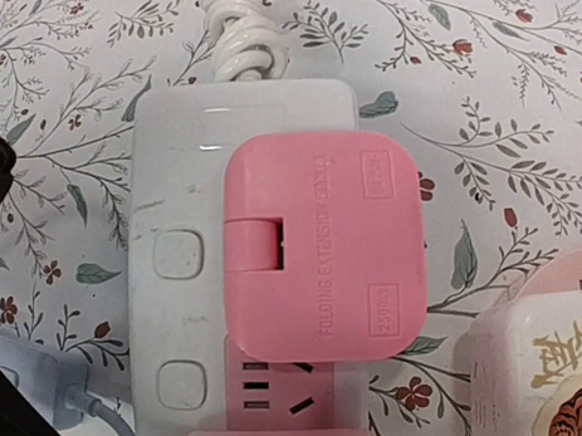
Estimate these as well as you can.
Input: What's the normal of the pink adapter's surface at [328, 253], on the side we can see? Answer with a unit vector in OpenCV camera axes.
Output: [-0.05, -0.20, -0.98]
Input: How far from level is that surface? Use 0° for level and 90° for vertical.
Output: 11°
